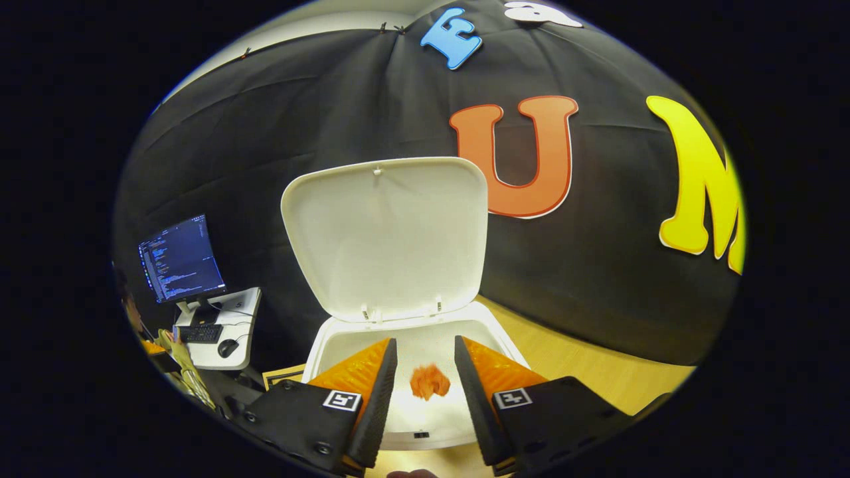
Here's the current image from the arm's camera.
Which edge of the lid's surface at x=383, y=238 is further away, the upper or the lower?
lower
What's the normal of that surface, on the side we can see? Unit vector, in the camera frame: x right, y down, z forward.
x=0.20, y=0.43, z=-0.88
